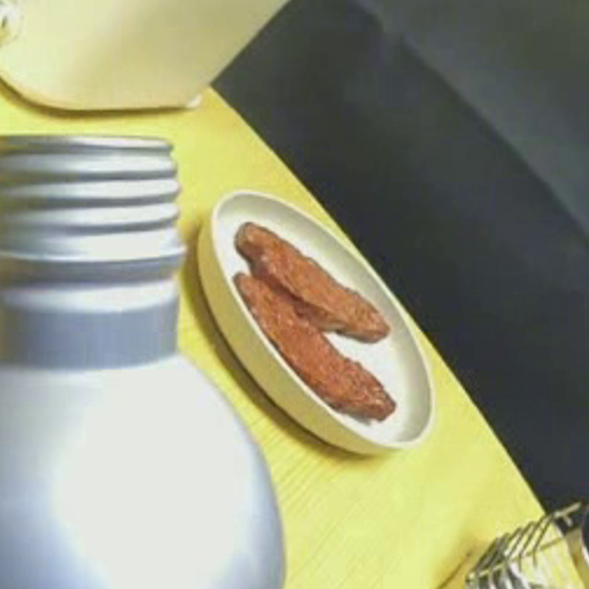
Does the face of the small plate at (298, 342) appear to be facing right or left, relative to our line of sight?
Right.
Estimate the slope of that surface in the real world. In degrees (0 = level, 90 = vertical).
2°.
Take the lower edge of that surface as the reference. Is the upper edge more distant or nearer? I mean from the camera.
More distant.
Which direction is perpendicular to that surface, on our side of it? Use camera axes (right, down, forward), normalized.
[0.65, -0.62, -0.44]
